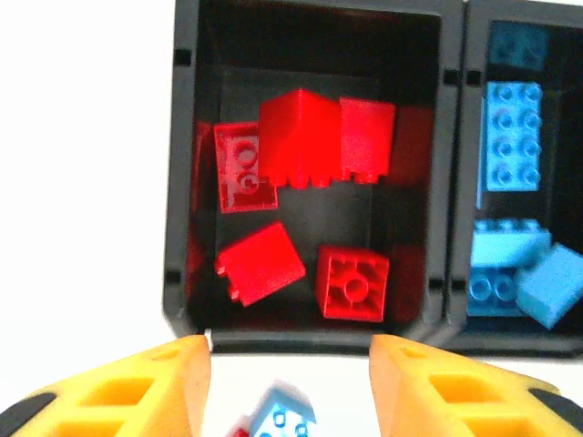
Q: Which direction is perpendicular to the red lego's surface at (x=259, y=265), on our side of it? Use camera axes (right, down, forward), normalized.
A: x=0.08, y=0.04, z=-1.00
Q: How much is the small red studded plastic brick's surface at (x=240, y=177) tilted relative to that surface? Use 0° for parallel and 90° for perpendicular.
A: 1°
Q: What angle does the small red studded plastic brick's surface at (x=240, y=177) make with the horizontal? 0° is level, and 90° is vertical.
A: 2°
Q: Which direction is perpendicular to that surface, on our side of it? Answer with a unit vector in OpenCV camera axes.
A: x=0.09, y=0.04, z=-1.00
